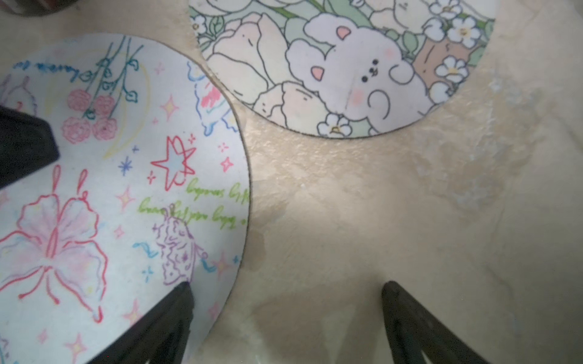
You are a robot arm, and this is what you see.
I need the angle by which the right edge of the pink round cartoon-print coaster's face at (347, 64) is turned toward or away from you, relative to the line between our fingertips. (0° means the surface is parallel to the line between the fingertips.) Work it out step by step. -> Normal (right, down, forward): x=0.00, y=-0.14, z=-0.99
Line between the fingertips: x=1.00, y=0.01, z=0.01
Result: 1 deg toward
